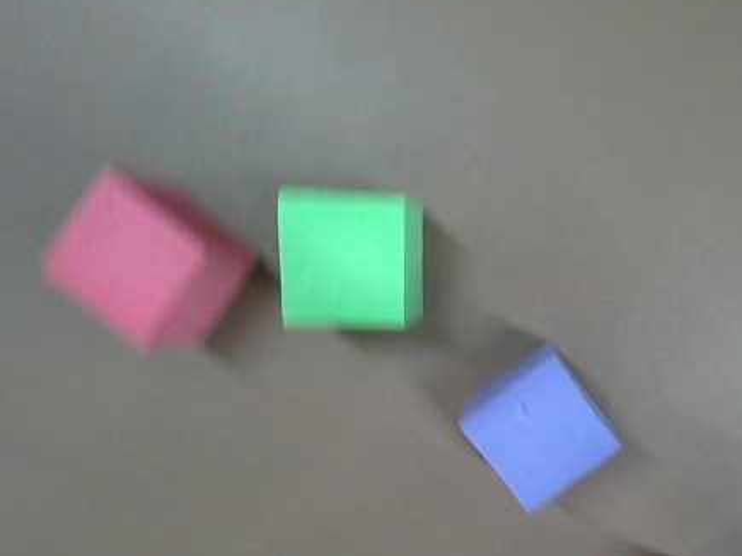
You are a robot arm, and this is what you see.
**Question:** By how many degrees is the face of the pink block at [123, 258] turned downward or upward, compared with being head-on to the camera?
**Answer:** down by 1°

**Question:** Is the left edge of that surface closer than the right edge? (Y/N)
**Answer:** N

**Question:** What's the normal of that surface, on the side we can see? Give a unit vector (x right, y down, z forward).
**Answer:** (-0.21, 0.01, -0.98)

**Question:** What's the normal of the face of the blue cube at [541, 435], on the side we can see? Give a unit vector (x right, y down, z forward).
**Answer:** (-0.18, 0.04, -0.98)

